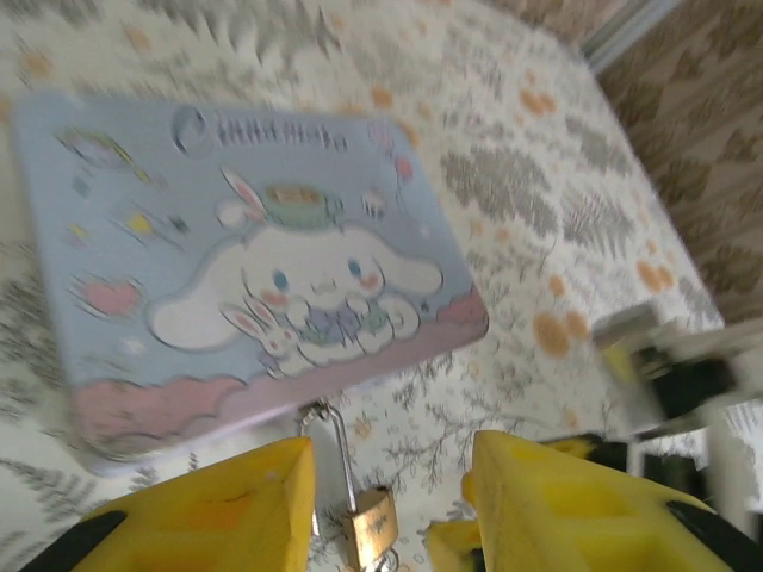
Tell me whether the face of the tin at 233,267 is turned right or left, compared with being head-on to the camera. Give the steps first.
Normal (right, down, forward): (0.52, -0.40, -0.75)
Result: Right.
